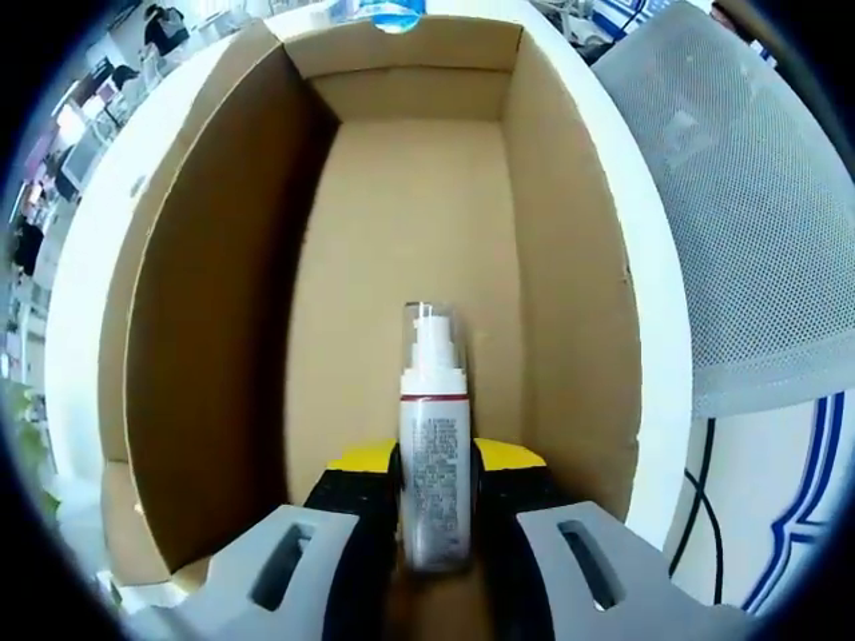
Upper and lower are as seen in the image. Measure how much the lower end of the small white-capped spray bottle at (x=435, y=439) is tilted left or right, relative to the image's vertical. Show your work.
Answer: Ends: lower (x=434, y=572); upper (x=436, y=302)
Result: 0 deg
